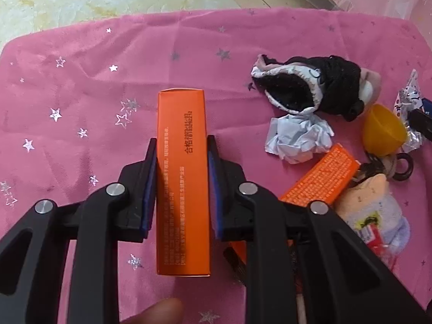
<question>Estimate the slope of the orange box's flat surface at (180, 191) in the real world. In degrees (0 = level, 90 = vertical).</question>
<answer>5 degrees</answer>
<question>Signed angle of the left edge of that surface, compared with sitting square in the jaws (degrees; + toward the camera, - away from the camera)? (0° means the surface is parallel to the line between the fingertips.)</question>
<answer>-4</answer>
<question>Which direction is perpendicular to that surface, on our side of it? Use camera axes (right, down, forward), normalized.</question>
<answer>[0.08, -0.23, -0.97]</answer>
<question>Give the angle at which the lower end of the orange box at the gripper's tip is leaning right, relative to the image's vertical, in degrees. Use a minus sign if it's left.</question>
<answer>1</answer>
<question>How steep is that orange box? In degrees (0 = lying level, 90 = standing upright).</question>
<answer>2 degrees</answer>
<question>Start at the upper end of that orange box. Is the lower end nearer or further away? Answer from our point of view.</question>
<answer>nearer</answer>
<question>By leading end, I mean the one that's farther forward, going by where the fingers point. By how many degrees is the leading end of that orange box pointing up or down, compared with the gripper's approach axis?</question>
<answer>43 degrees up</answer>
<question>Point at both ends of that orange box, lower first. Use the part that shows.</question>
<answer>(185, 276) and (180, 88)</answer>
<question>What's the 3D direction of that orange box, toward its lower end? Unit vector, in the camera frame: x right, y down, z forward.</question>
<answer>[0.08, 0.97, -0.22]</answer>
